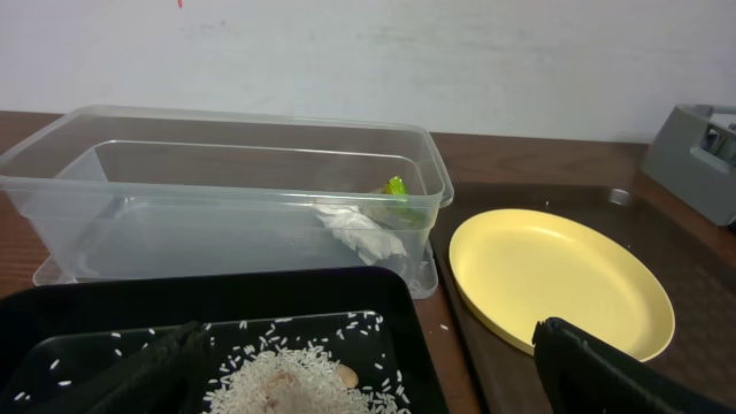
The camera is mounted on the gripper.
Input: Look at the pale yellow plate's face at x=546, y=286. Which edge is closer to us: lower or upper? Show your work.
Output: Normal (right, down, forward): x=0.08, y=-0.81, z=-0.58
Result: the lower edge
